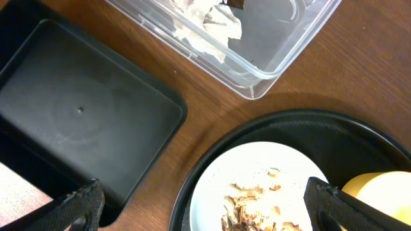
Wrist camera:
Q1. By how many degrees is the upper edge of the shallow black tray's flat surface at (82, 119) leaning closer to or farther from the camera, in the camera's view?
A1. 4° farther.

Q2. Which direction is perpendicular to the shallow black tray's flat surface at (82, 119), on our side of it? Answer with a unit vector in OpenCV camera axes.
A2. x=0.01, y=-0.08, z=-1.00

